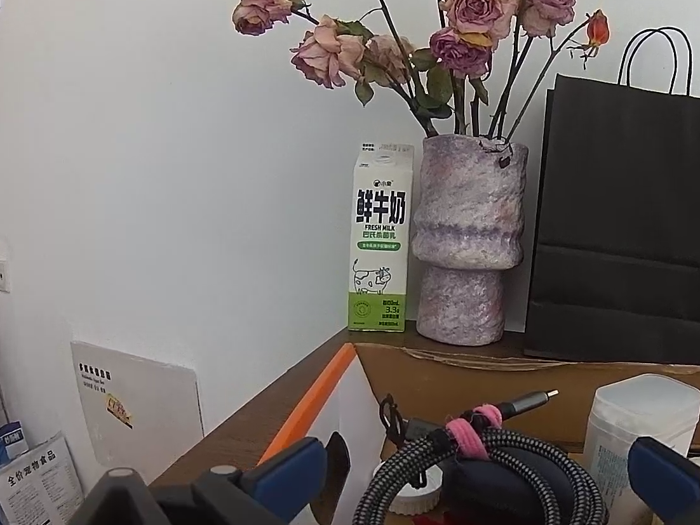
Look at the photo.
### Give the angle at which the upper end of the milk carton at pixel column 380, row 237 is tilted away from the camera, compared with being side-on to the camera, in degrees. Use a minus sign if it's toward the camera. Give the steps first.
Ends: upper column 385, row 143; lower column 377, row 331
Axis, lower to upper (right, down, forward): [0.02, -0.99, -0.13]
Result: -5

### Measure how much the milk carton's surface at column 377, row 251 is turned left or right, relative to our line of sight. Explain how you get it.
Normal (right, down, forward): [-0.14, 0.13, -0.98]
Result: left by 5 degrees

